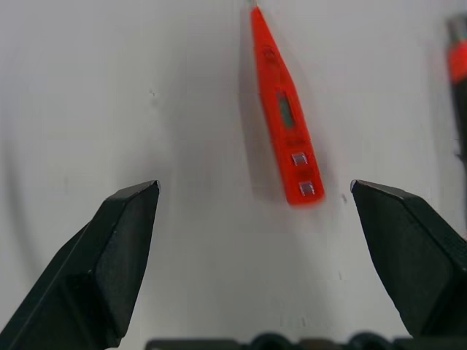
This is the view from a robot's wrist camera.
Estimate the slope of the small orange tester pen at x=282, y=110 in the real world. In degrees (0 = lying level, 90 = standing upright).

3°

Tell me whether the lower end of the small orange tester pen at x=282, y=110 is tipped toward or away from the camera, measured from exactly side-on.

toward the camera

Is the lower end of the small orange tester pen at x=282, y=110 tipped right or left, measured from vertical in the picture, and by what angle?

right by 15°

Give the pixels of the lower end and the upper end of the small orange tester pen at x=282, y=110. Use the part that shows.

x=307, y=205 and x=254, y=6

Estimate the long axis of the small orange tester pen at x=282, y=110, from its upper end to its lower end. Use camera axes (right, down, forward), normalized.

(0.21, 0.96, -0.18)

